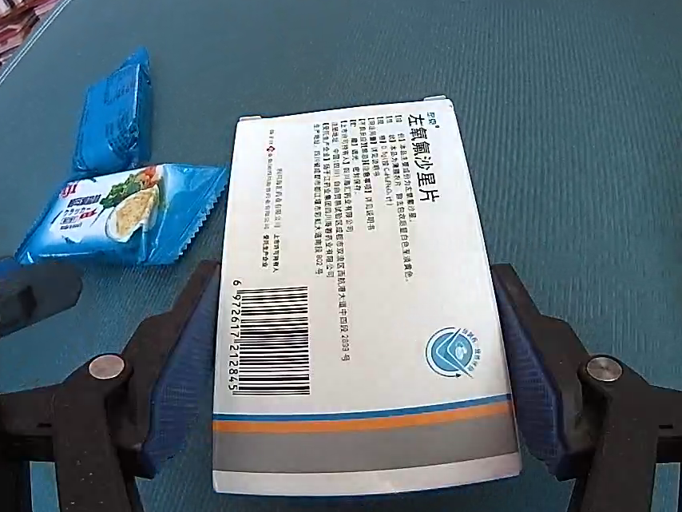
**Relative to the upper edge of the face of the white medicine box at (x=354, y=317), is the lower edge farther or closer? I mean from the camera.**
closer

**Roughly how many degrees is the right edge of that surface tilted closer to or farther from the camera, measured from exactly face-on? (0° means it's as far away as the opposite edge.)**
closer by 8 degrees

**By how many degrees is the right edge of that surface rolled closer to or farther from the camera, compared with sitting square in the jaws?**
closer by 7 degrees

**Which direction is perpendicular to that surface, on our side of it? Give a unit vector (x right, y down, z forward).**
x=-0.15, y=-0.41, z=-0.90

